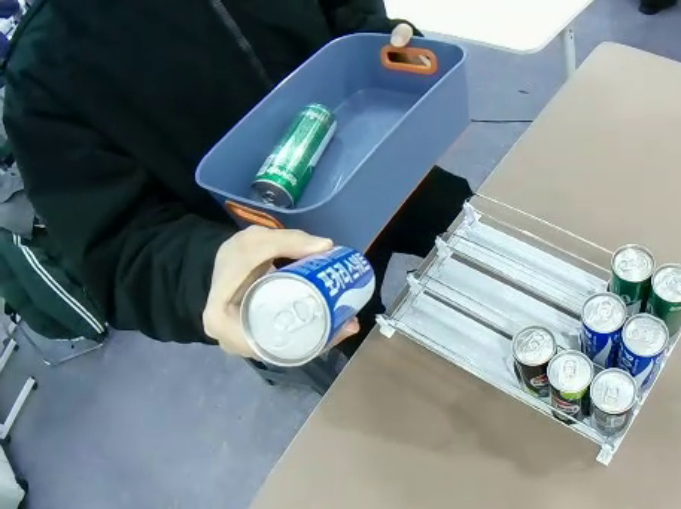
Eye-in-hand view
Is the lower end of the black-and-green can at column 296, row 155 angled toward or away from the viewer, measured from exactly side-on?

Toward

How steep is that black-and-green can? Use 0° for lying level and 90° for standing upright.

5 degrees

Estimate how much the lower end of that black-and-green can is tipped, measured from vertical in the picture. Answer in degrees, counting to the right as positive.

-31

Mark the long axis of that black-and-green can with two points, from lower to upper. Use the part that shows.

column 267, row 204 and column 326, row 107

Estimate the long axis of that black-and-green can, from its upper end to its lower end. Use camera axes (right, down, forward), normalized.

(-0.35, 0.80, -0.49)

